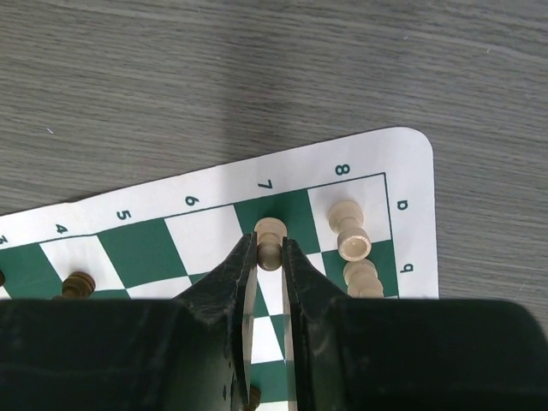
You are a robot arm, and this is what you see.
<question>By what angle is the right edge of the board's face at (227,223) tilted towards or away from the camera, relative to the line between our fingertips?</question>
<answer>towards by 2°</answer>
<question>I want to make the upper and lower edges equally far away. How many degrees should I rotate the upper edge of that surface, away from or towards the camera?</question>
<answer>turn it away from the camera by 28°</answer>
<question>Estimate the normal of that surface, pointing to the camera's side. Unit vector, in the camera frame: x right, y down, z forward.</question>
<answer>(-0.04, 0.42, -0.91)</answer>
